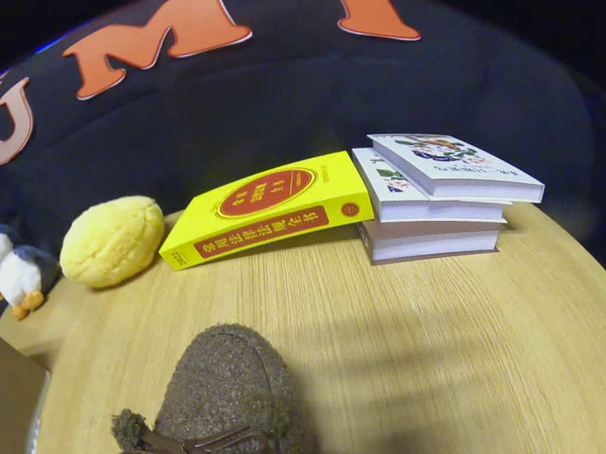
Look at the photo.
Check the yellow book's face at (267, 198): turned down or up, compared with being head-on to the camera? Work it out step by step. Normal (right, down, forward): [-0.31, -0.79, -0.53]
Result: up
